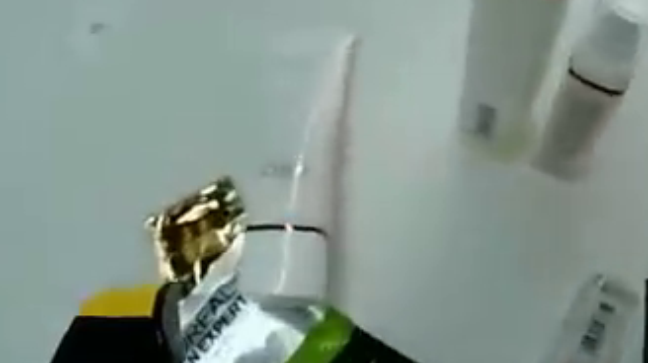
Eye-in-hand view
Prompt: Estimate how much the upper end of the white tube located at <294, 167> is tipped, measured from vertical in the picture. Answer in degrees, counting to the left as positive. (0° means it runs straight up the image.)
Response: -6

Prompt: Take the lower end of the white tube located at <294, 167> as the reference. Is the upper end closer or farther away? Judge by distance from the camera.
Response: farther away

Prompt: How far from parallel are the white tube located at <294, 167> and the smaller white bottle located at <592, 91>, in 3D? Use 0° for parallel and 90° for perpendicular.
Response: 82 deg

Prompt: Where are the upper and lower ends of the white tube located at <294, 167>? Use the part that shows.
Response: <313, 28> and <283, 306>

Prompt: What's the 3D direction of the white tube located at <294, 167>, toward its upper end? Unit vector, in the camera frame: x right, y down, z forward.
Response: x=0.04, y=-0.78, z=0.62

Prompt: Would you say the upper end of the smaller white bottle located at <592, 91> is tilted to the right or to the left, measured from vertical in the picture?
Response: right

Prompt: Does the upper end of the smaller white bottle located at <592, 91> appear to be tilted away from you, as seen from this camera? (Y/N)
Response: N

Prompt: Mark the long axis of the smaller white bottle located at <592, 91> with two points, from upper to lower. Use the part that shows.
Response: <625, 3> and <553, 176>

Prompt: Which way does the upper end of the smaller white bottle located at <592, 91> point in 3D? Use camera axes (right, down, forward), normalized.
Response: x=-0.19, y=-0.50, z=-0.85

